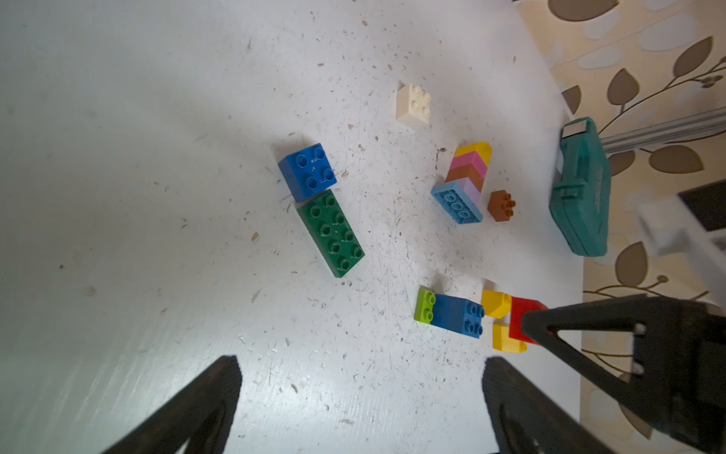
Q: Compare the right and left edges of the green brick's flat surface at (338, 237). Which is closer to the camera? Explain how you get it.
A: Normal (right, down, forward): x=0.57, y=-0.05, z=-0.82
Result: left
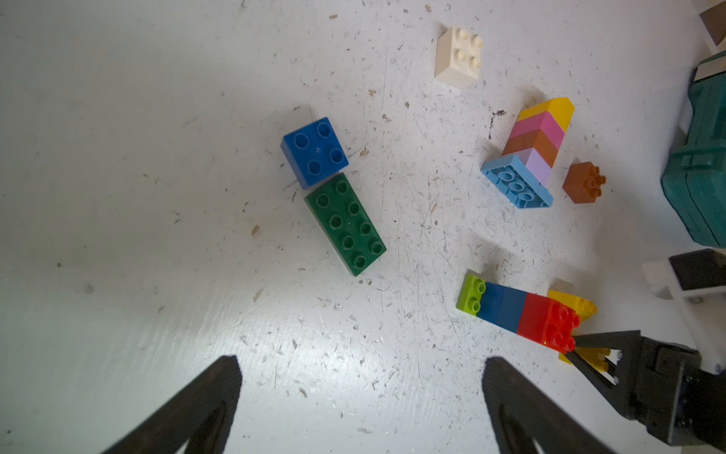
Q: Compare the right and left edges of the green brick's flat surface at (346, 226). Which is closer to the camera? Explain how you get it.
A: Normal (right, down, forward): x=0.37, y=0.03, z=-0.93
Result: left
